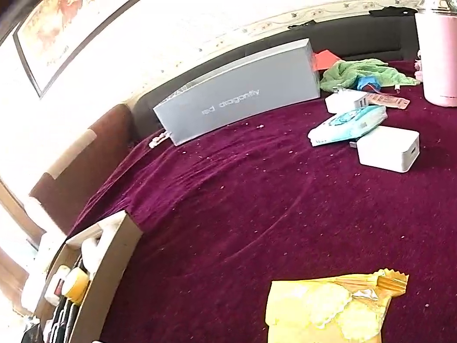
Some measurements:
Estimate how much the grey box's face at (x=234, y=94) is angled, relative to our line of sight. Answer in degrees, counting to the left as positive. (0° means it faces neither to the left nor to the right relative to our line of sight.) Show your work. Normal (right, down, forward): (-0.22, 0.56, -0.80)
Result: 14
